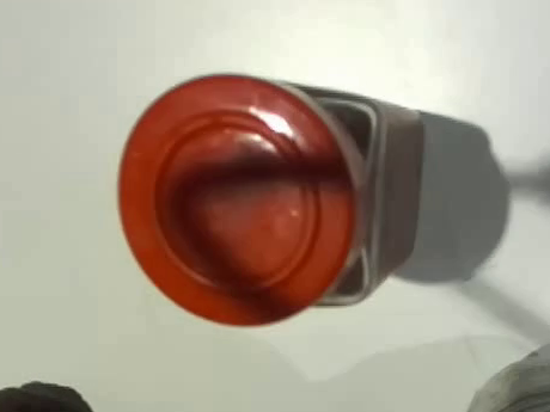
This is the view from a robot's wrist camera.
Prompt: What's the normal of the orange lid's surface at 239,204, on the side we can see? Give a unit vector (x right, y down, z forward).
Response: x=-0.25, y=0.07, z=-0.96

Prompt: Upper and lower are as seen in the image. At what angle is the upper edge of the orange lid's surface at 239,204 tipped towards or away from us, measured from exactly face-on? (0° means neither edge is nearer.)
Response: 4° towards

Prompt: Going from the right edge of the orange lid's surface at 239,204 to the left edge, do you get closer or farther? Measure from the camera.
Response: farther

